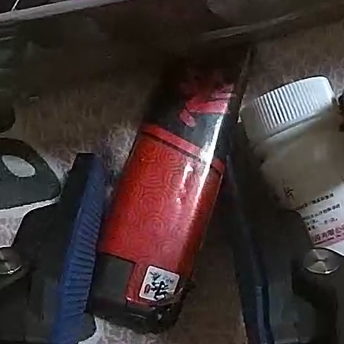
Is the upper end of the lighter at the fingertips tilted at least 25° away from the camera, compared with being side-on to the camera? no
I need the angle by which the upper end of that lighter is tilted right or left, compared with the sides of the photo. 17° right
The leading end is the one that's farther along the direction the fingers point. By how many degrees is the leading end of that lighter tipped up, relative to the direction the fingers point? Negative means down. 44
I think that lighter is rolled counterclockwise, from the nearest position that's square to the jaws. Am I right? no
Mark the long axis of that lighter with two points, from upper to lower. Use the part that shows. (212, 45) and (125, 327)
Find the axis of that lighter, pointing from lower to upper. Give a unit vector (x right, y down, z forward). [0.28, -0.92, 0.26]
